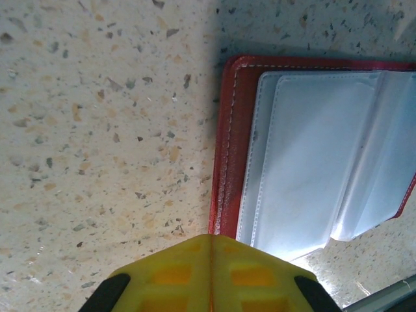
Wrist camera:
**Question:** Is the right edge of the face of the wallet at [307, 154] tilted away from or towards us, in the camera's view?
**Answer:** away

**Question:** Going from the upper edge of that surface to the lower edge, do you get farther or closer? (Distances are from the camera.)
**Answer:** farther

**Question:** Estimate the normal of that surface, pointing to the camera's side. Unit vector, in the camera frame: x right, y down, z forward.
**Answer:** x=0.40, y=0.40, z=-0.82

